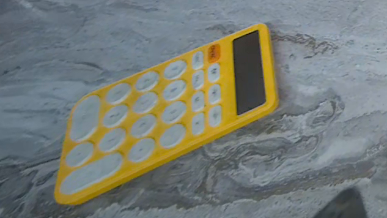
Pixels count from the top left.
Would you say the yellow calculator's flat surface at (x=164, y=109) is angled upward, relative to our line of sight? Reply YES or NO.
YES
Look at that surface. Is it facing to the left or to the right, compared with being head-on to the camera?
left
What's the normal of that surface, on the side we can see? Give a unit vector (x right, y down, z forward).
[-0.55, -0.45, -0.70]
